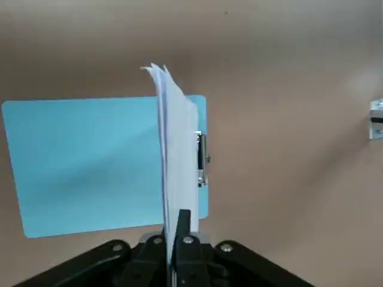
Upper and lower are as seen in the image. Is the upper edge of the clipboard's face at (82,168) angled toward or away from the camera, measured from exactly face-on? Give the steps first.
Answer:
Normal (right, down, forward): (0.17, 0.15, -0.97)
Result: Toward
